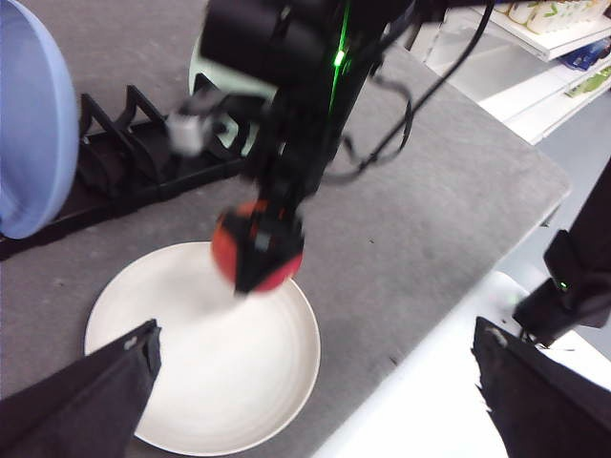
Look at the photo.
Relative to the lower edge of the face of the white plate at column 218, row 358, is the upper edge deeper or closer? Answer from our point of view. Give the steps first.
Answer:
Normal (right, down, forward): x=0.29, y=-0.63, z=-0.72
Result: Deeper.
